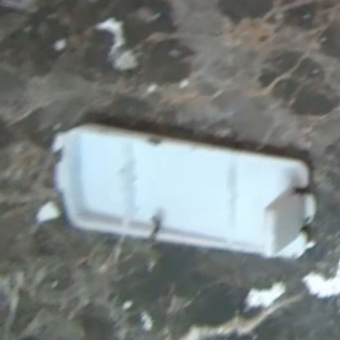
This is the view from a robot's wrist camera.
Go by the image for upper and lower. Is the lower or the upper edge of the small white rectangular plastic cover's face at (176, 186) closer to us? upper
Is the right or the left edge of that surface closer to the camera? right
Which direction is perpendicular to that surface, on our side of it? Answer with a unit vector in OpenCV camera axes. [-0.63, 0.45, -0.64]
